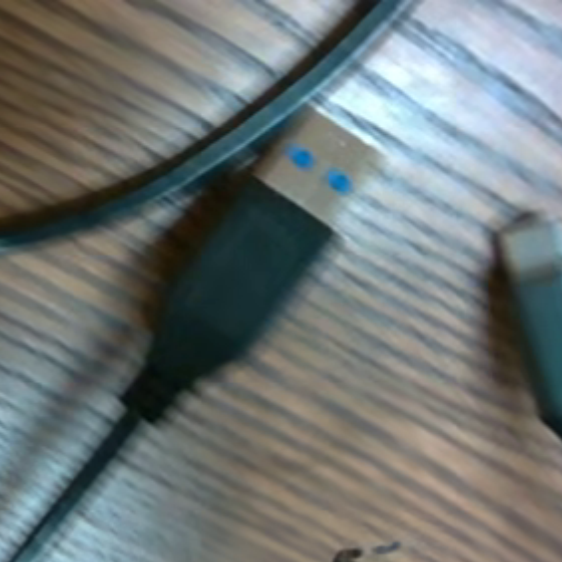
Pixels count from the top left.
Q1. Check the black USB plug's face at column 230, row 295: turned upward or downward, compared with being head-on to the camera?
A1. down

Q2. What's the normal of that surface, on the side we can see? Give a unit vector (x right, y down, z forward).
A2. x=0.20, y=0.22, z=-0.95

